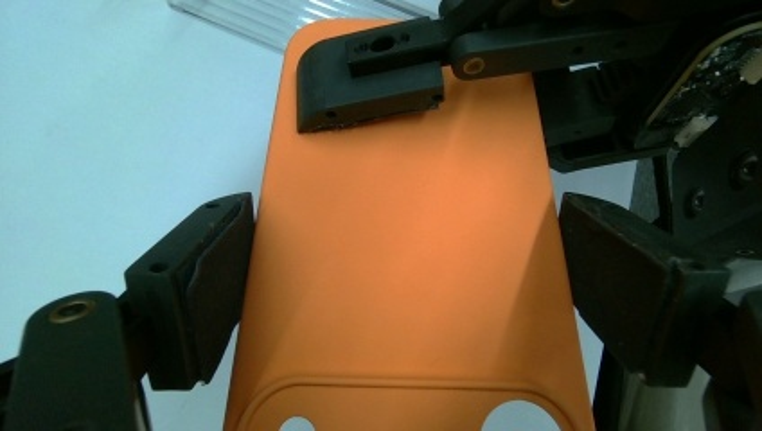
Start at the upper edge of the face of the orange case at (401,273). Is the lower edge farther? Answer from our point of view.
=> No.
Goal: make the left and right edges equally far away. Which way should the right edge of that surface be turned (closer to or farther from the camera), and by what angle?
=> Turn it 5° closer to the camera.
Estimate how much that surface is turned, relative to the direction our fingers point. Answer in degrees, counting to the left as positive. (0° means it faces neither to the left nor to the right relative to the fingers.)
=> -3
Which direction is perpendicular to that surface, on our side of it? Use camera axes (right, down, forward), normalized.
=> [0.03, -0.36, -0.93]
